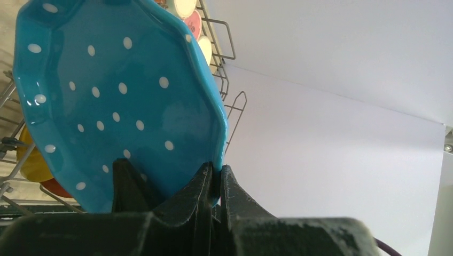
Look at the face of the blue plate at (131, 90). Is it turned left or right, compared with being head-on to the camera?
left
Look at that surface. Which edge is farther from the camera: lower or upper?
the lower edge
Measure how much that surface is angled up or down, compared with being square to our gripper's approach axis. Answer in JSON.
{"direction": "up", "degrees": 29}
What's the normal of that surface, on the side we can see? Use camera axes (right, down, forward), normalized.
x=-0.44, y=0.29, z=-0.85
